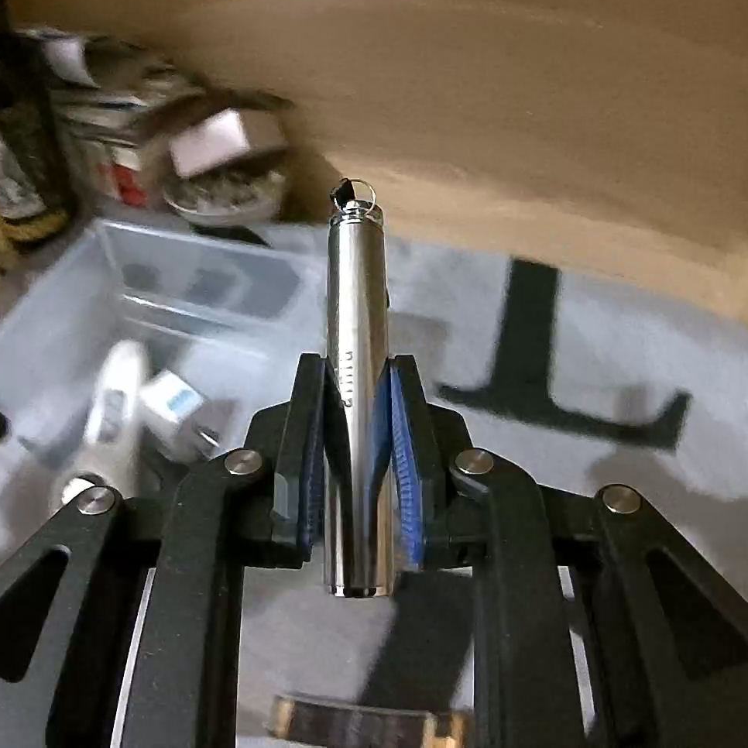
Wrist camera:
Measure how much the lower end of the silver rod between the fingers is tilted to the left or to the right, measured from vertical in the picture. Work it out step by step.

Ends: lower [361, 596]; upper [357, 193]
Result: right by 1 degree

